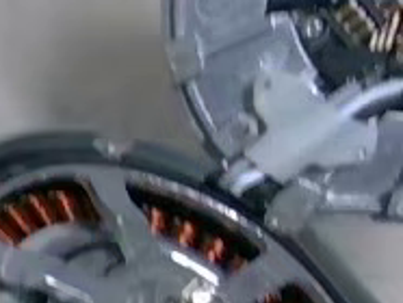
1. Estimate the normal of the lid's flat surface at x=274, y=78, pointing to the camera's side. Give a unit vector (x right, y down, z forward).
[0.03, -0.28, -0.96]
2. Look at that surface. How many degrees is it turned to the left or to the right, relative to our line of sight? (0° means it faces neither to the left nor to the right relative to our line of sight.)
To the right by 5°.
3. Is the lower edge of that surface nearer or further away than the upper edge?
Nearer.
